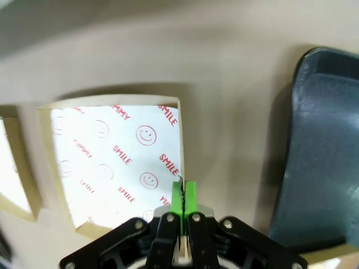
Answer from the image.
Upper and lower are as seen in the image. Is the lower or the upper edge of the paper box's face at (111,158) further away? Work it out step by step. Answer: Normal (right, down, forward): (-0.13, 0.30, -0.94)
Result: lower
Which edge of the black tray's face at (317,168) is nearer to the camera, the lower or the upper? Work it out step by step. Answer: Normal (right, down, forward): (-0.11, 0.29, -0.95)
Result: upper
